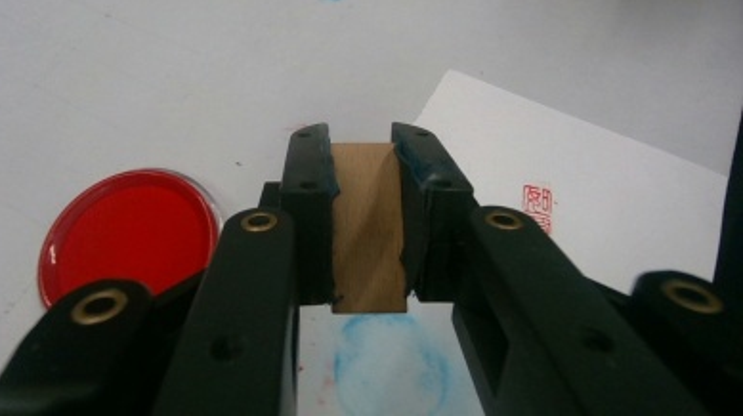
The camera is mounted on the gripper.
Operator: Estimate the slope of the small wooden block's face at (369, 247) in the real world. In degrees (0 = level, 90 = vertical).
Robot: 11 deg
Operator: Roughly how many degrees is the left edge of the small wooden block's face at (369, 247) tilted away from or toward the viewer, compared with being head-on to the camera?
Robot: 7 deg toward the viewer
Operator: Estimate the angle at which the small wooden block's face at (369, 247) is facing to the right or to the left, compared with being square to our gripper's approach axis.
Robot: 3 deg to the right
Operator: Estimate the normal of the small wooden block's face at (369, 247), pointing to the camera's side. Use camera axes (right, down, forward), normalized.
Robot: x=0.12, y=-0.20, z=-0.97
